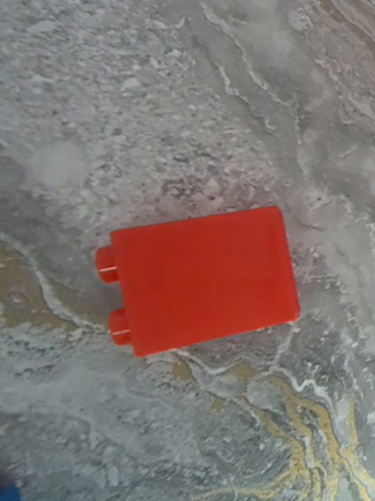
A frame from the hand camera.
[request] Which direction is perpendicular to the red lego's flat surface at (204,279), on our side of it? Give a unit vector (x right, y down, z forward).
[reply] [-0.19, 0.00, -0.98]
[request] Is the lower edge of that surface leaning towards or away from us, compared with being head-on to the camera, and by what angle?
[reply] 2 degrees away
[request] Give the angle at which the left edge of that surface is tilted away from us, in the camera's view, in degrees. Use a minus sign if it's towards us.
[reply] 10
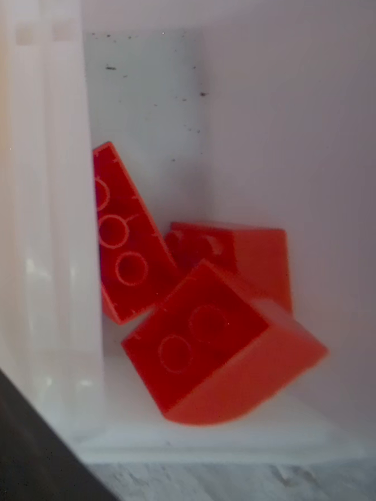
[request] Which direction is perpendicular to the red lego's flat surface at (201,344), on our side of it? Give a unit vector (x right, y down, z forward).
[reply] [-0.51, -0.30, -0.81]
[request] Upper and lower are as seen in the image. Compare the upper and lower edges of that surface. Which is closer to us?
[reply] lower
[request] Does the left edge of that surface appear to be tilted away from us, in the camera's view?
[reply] yes
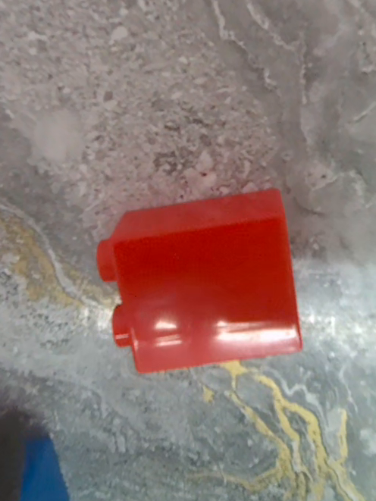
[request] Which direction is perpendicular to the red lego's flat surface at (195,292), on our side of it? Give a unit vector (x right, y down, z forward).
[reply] [-0.10, 0.42, -0.90]
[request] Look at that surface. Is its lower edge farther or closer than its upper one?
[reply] farther
